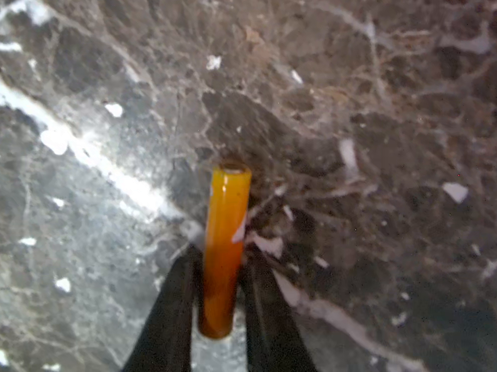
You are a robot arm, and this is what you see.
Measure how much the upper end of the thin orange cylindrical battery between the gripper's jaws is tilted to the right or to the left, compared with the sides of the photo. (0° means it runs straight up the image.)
Right by 6°
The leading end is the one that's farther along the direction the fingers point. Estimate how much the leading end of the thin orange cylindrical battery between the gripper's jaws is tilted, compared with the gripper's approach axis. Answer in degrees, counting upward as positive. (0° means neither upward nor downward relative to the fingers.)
70
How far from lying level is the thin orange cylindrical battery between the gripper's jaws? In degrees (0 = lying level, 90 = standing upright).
1°
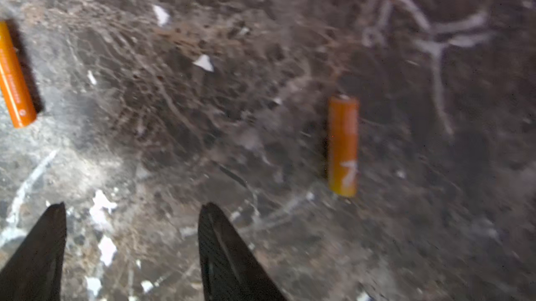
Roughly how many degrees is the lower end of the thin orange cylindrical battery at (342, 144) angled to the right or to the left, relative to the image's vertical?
Left by 2°
